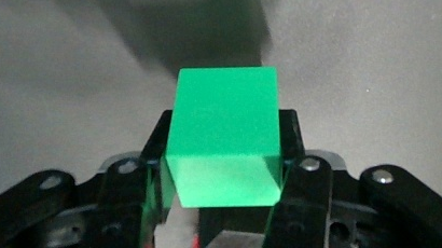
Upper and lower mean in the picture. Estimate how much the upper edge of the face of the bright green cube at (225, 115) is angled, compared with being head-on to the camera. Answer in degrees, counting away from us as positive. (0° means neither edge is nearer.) 36
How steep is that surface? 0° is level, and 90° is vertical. 87 degrees
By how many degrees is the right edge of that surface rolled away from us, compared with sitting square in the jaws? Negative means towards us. 1
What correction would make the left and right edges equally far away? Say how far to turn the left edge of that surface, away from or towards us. turn it towards us by 4 degrees
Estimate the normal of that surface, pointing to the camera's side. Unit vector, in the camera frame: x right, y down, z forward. [-0.06, -0.57, -0.82]
